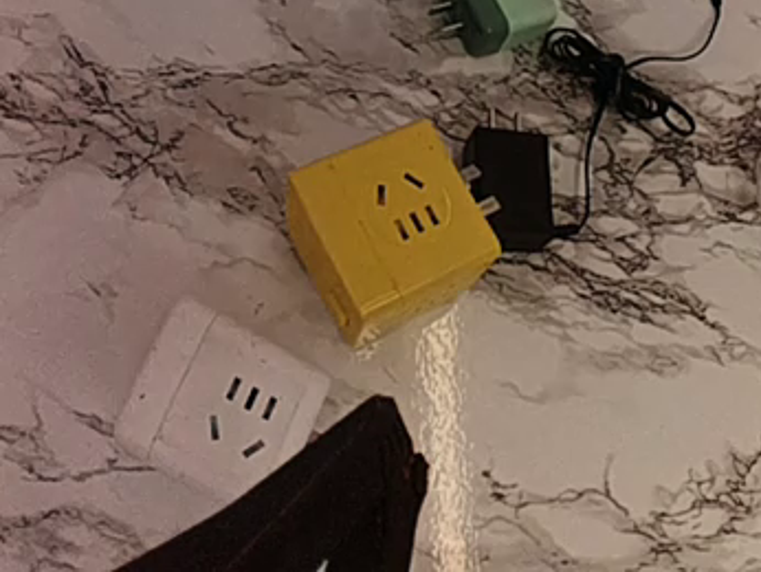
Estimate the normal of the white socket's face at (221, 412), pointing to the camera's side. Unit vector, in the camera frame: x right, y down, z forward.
(0.14, -0.25, -0.96)
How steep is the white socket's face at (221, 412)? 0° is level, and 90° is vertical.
0 degrees
